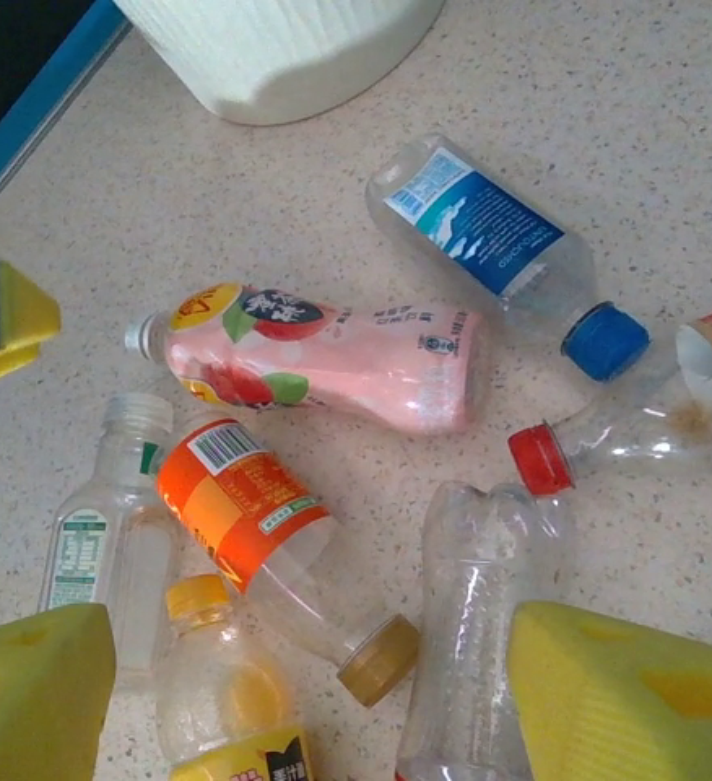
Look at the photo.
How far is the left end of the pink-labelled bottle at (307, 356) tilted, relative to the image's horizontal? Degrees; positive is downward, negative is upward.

-7

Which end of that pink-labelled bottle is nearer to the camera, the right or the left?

The right end.

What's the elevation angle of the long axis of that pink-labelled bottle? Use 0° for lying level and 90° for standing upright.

3 degrees.

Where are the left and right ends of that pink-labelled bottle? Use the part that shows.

(125, 332) and (489, 379)

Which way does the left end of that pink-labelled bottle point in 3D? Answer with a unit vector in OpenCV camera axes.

(-0.93, -0.14, 0.34)

